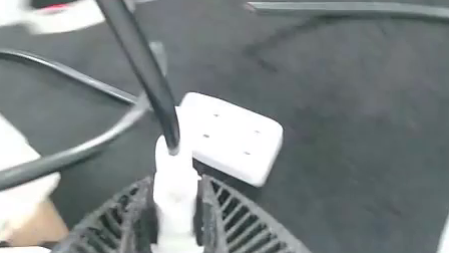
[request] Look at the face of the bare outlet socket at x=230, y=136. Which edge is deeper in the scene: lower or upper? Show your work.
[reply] Normal (right, down, forward): x=-0.03, y=-0.37, z=-0.93
Result: Upper
